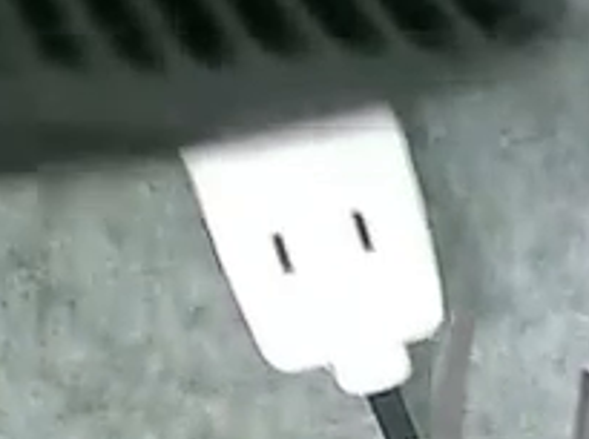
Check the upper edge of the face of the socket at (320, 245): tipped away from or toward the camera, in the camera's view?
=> toward
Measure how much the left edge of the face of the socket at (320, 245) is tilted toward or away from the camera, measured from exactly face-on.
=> toward by 1 deg
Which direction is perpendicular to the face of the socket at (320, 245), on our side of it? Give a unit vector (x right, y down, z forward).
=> [0.00, 0.27, -0.96]
